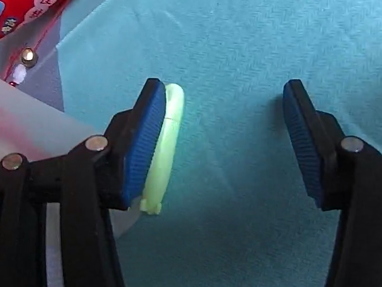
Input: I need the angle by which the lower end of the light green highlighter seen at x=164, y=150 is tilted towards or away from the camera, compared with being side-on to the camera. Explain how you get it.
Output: Ends: lower x=150, y=214; upper x=180, y=85
Axis, upper to lower (right, down, forward): (-0.22, 0.97, -0.06)
Result: 1° towards.
